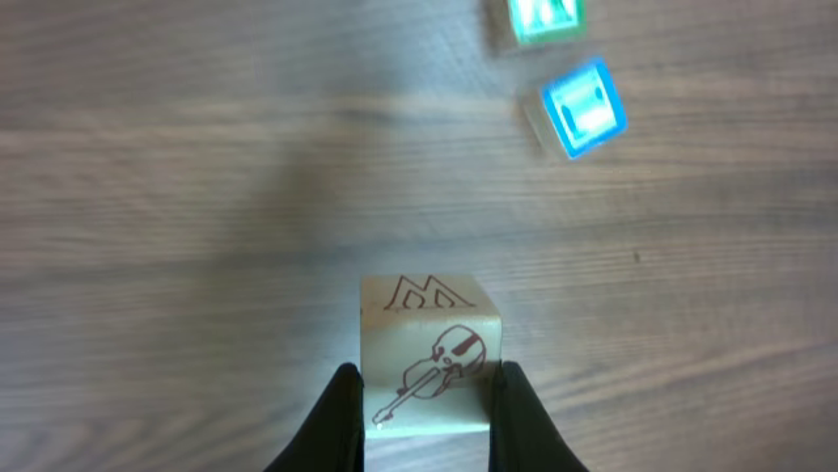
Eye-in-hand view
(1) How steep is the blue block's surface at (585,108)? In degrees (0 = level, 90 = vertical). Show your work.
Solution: Normal (right, down, forward): x=0.07, y=0.29, z=-0.95
Up: x=0.08, y=0.28, z=-0.96
Result: 1 degree
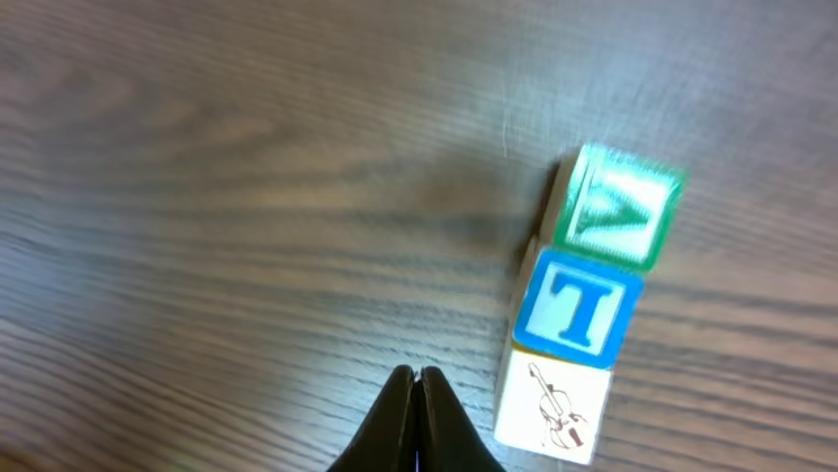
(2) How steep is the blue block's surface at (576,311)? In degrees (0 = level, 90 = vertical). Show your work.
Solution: Normal (right, down, forward): x=-0.18, y=0.13, z=-0.98
Up: x=-0.17, y=0.11, z=-0.98
Result: 1 degree
